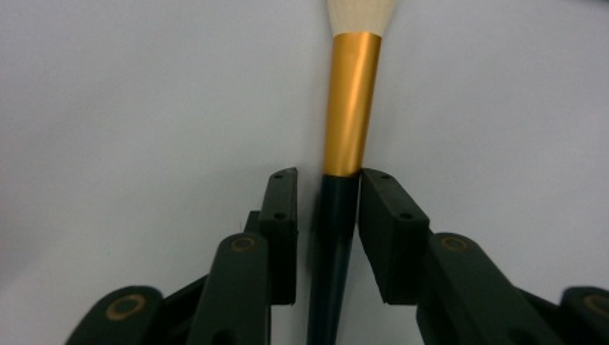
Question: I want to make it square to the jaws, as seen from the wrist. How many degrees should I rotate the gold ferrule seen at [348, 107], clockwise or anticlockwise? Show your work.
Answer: Ends: upper [356, 31]; lower [341, 176]
Axis, lower to upper (right, down, forward): [0.09, -0.99, -0.10]
Fingers: [0.00, -0.30, 0.95]
Result: turn it 5 deg anticlockwise

